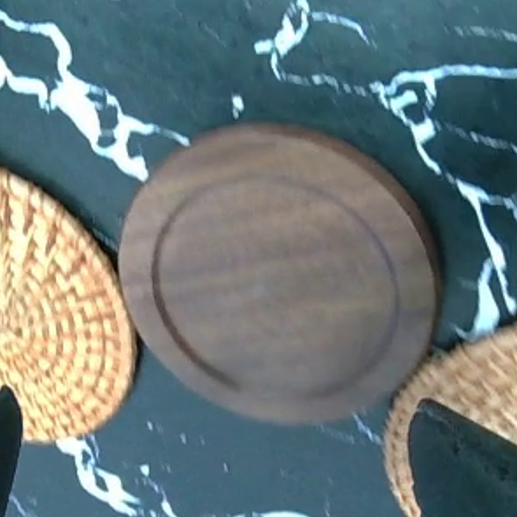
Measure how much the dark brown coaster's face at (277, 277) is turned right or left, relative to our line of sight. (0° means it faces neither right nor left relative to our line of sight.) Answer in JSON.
{"direction": "left", "degrees": 16}
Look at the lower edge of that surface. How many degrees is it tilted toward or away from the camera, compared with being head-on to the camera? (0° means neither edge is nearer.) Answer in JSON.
{"direction": "away", "degrees": 28}
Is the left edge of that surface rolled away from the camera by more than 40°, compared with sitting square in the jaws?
nope
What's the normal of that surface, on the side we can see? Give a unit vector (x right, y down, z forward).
(-0.26, 0.43, -0.86)
